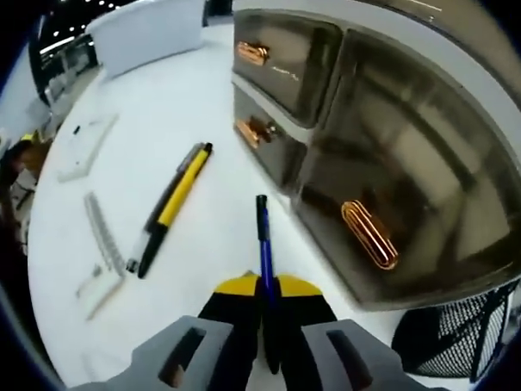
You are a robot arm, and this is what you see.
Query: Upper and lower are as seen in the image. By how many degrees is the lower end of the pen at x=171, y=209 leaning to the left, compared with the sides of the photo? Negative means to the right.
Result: 29
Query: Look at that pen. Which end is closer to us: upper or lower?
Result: lower
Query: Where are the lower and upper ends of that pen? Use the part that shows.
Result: x=139, y=277 and x=212, y=144
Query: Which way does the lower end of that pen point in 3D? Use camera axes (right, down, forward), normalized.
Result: (-0.31, 0.81, -0.49)
